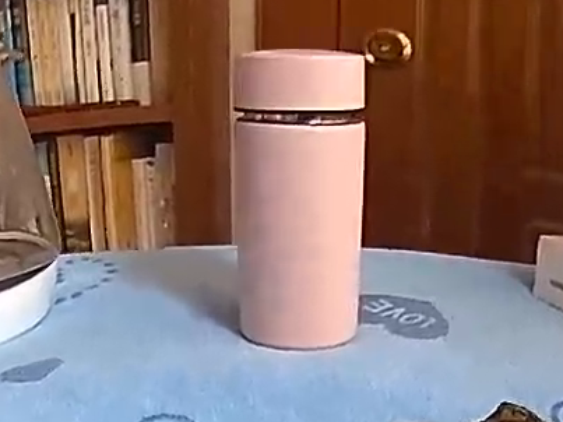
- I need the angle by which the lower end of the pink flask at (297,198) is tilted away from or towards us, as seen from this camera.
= 11° away
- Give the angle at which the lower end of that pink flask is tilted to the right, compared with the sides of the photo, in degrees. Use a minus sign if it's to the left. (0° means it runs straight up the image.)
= 0
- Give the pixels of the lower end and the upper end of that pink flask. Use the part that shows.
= (298,348) and (295,50)
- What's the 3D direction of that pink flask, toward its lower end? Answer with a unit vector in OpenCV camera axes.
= (0.01, 0.98, 0.20)
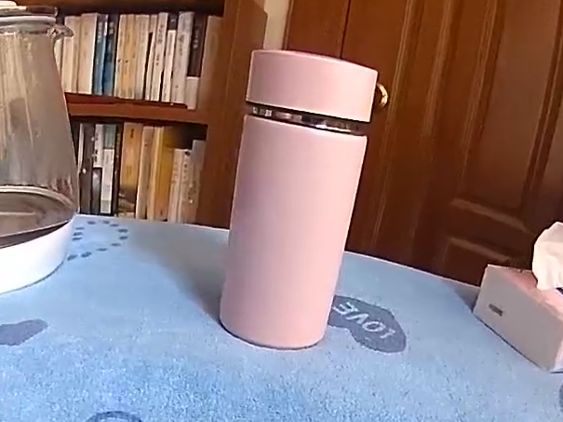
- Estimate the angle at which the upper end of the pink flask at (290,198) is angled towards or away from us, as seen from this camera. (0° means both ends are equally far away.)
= 13° towards
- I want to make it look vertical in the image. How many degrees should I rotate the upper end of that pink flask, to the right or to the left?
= Turn it 7° left
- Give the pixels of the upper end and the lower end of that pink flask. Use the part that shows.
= (307,53) and (271,347)
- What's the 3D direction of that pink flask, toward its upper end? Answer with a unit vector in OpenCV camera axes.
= (0.12, -0.96, -0.23)
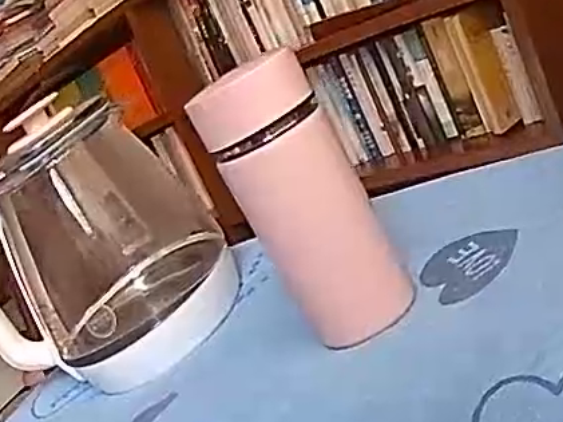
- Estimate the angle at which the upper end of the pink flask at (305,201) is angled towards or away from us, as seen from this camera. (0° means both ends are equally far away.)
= 15° towards
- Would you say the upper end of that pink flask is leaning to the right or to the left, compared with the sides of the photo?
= Left
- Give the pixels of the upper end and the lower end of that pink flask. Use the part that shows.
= (236,68) and (377,333)
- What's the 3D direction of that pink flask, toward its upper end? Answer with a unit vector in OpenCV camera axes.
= (-0.48, -0.84, -0.25)
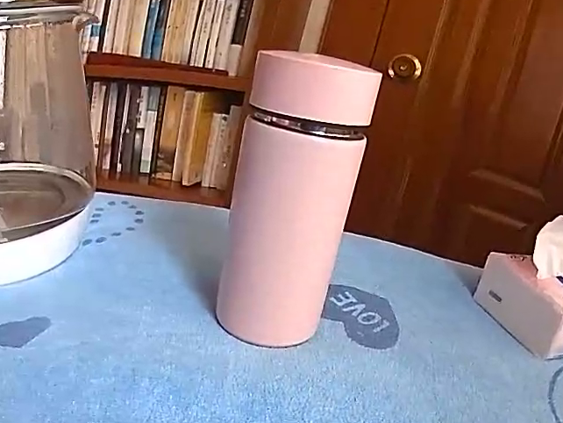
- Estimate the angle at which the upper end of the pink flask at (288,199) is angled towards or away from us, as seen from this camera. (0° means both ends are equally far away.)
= 19° towards
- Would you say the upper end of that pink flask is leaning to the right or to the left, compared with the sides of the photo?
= Right
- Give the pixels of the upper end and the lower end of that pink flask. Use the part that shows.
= (315,54) and (264,347)
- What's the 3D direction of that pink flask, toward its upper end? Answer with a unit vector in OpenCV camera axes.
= (0.15, -0.94, -0.32)
